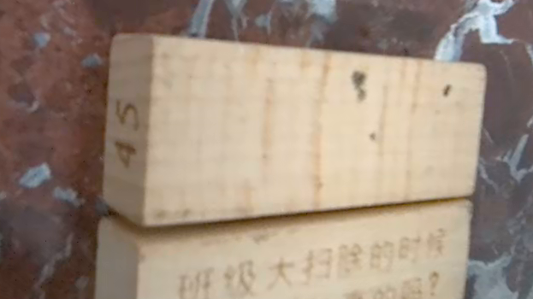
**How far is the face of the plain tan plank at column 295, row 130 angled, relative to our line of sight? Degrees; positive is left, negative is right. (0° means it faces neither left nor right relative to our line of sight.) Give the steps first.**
Normal (right, down, forward): (0.63, 0.16, -0.76)
Result: -43

